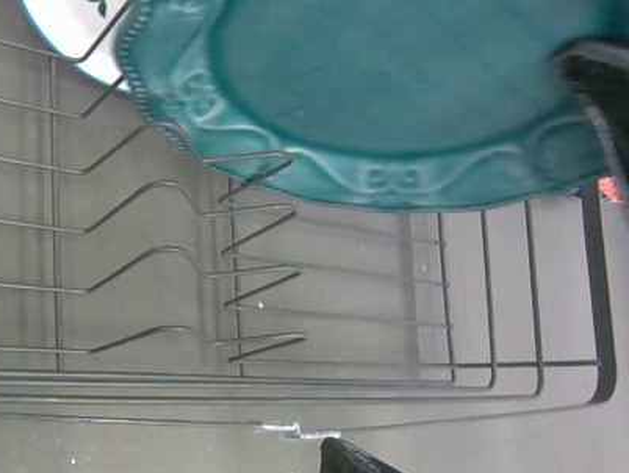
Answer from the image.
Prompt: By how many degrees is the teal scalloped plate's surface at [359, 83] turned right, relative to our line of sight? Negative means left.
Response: -7

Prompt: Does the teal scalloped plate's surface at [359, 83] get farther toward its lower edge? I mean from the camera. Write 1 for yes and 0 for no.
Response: 1

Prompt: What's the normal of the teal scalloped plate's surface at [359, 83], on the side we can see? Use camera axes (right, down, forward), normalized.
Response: [-0.15, 0.75, -0.64]

